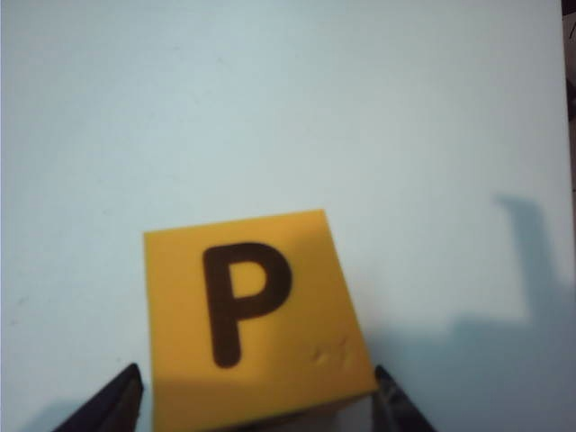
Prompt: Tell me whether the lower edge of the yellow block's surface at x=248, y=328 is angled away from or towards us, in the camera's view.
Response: Towards.

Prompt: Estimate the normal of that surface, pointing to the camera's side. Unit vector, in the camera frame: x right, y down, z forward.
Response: x=0.10, y=-0.51, z=-0.85

